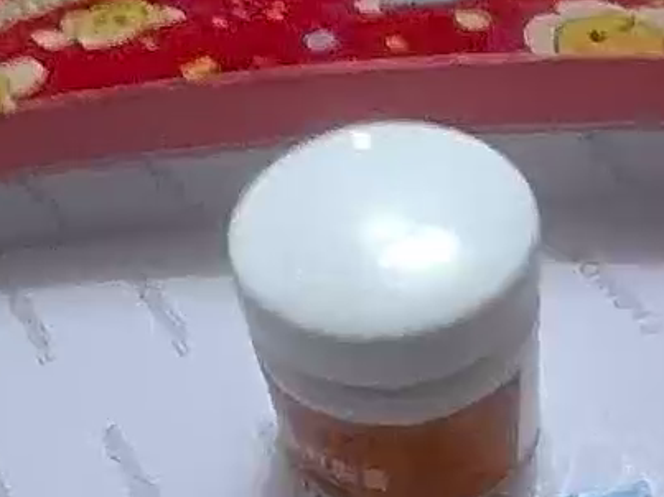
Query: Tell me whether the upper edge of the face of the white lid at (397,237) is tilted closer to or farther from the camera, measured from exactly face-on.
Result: farther
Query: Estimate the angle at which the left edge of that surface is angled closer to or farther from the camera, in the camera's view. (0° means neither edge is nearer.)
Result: 8 degrees farther
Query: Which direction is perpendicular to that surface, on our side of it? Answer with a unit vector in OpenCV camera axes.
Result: (-0.15, -0.67, -0.73)
